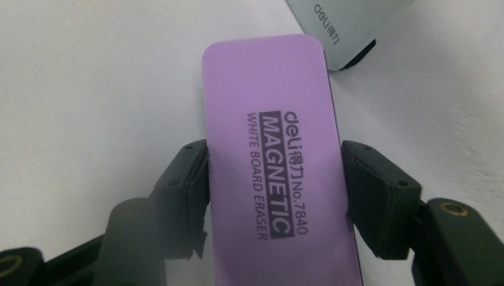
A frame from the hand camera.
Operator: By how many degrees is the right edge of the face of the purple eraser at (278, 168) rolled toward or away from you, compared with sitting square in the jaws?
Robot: Toward by 2 degrees
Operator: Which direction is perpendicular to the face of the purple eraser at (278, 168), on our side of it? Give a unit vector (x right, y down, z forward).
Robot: x=-0.02, y=-0.18, z=-0.98
